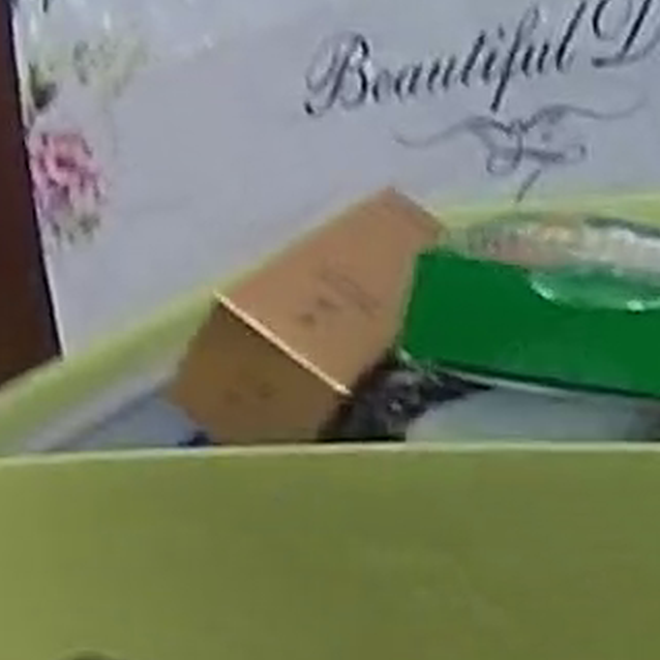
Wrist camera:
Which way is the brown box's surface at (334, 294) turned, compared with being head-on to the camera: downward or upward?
upward
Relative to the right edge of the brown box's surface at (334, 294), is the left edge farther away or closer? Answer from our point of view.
closer
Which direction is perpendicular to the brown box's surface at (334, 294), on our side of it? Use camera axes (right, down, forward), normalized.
(0.46, -0.74, -0.50)
